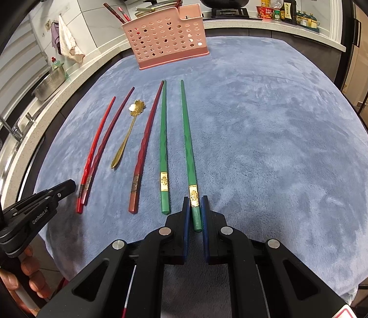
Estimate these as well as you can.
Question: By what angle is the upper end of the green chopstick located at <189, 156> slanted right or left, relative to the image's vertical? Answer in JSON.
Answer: {"direction": "left", "degrees": 6}

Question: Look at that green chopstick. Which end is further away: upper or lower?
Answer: Upper.

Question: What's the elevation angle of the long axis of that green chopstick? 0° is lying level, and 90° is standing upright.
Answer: 1°.

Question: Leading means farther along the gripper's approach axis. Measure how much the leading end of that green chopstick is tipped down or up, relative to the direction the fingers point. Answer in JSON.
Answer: {"direction": "up", "degrees": 42}

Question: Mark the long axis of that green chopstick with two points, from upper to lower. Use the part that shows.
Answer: <182, 79> and <198, 232>

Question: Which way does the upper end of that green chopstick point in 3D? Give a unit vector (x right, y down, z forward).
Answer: [-0.07, -0.81, 0.58]

